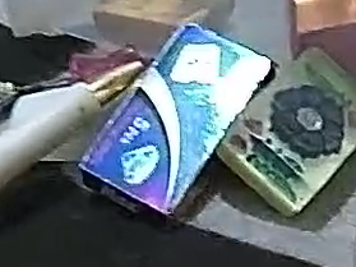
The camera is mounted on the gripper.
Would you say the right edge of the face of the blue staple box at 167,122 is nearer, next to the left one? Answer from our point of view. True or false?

True

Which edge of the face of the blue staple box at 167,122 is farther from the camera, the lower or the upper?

Upper

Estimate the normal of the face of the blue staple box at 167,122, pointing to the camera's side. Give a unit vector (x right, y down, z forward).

[-0.19, -0.46, -0.87]

